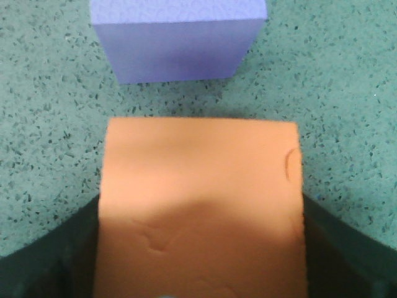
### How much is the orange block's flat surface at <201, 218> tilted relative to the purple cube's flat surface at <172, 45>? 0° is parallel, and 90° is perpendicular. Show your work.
Normal (right, down, forward): [0.04, -0.14, -0.99]
Other normal: [0.09, 0.99, -0.12]
Result: 89°

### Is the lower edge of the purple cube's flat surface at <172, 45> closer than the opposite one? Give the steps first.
Normal (right, down, forward): [0.09, 0.99, -0.12]
Result: No

